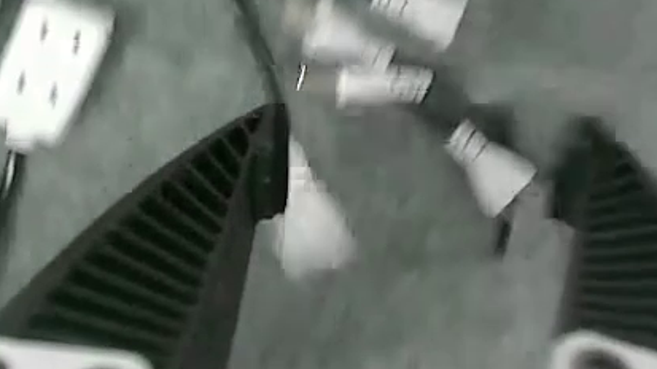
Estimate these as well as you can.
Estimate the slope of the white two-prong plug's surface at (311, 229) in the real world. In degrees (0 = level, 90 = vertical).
3 degrees
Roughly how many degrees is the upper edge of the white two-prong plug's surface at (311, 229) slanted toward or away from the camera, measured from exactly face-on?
toward the camera by 15 degrees
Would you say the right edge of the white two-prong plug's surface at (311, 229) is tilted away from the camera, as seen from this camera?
yes
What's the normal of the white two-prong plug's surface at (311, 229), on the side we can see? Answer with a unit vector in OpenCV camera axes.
x=0.18, y=0.20, z=-0.96
